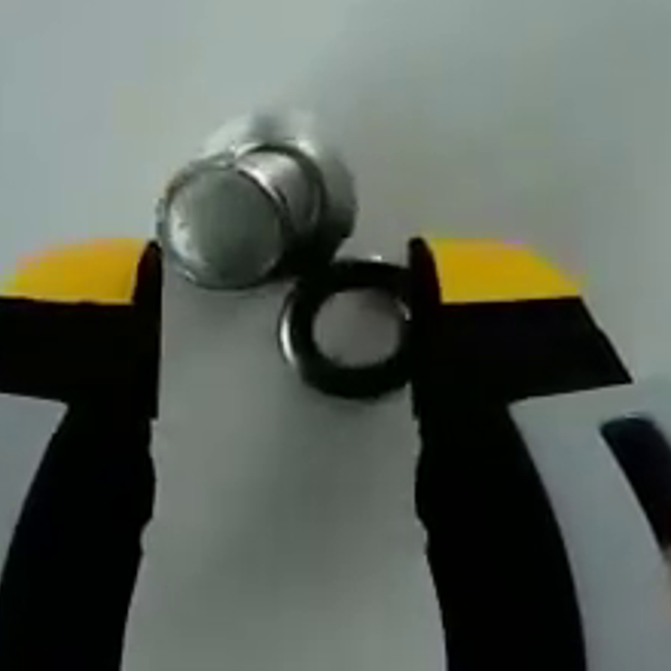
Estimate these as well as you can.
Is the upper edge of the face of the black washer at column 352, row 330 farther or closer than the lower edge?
Closer.

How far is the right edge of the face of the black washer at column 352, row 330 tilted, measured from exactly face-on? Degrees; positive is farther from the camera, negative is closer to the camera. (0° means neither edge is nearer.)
2

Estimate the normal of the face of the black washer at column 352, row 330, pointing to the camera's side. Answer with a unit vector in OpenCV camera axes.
(0.00, 0.28, -0.96)

